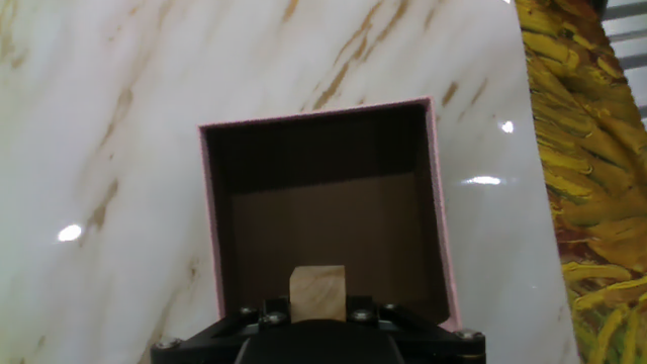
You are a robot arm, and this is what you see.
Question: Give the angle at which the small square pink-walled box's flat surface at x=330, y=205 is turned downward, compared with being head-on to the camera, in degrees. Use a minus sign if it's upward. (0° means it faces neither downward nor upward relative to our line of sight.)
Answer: 3

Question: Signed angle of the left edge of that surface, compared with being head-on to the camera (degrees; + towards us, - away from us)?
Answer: 2

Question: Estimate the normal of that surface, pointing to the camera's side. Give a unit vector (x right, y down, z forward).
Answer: [0.01, 0.00, -1.00]

